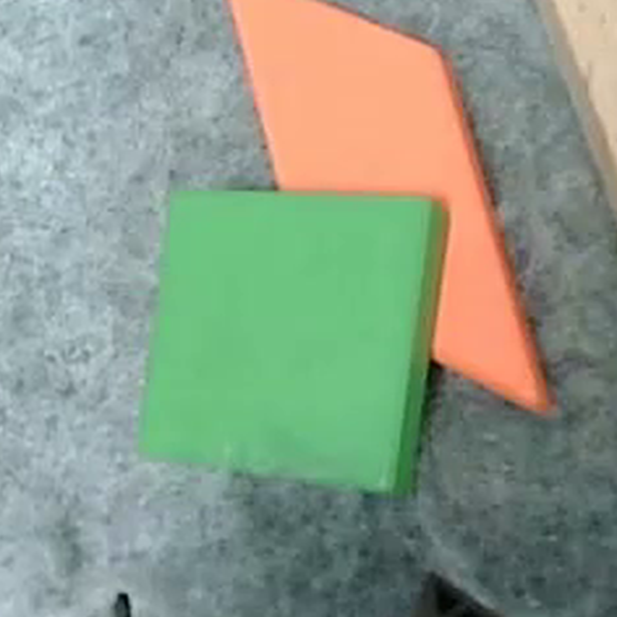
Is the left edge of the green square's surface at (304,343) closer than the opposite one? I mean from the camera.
No

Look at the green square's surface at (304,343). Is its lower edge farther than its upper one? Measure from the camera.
No

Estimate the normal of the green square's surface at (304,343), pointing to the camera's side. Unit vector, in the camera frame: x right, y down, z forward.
[-0.18, -0.30, -0.94]

